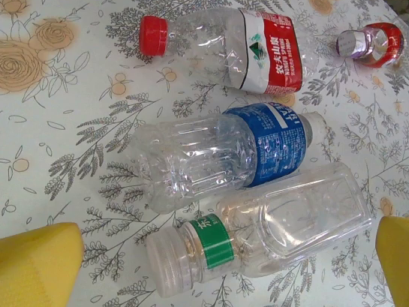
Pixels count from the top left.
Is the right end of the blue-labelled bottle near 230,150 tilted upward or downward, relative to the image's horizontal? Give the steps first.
Ends: right 325,123; left 134,177
Result: up

